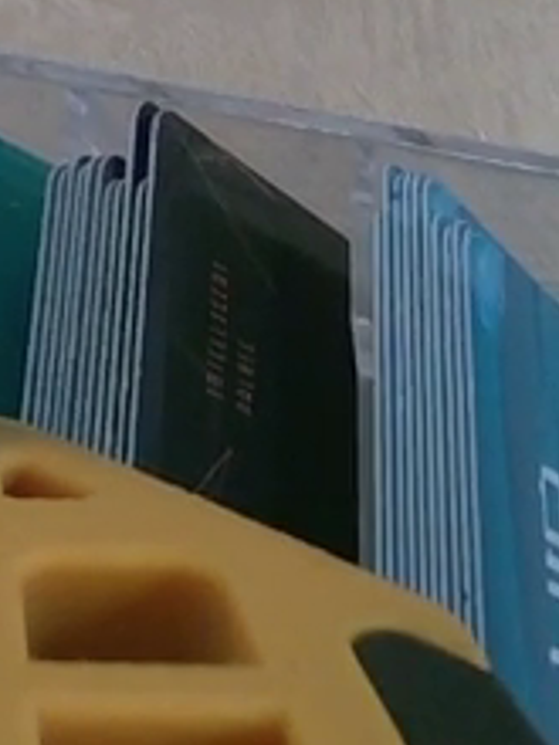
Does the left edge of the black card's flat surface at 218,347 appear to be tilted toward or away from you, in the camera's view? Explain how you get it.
Normal (right, down, forward): [0.88, -0.06, -0.48]
Result: toward
